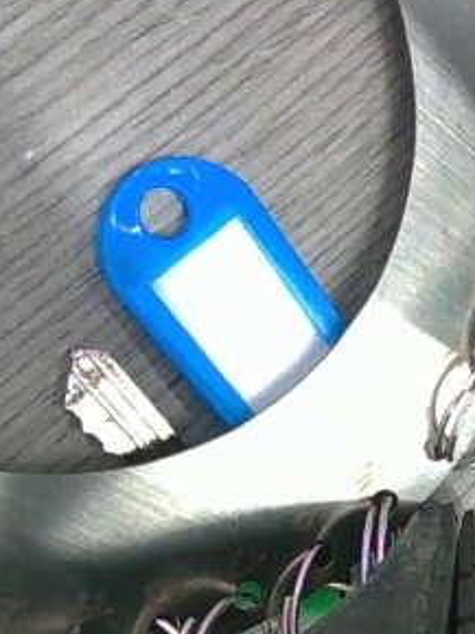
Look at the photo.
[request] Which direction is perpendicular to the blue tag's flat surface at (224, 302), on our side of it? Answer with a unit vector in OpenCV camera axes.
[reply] x=0.31, y=0.10, z=-0.95
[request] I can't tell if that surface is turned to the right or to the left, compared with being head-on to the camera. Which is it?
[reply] Right
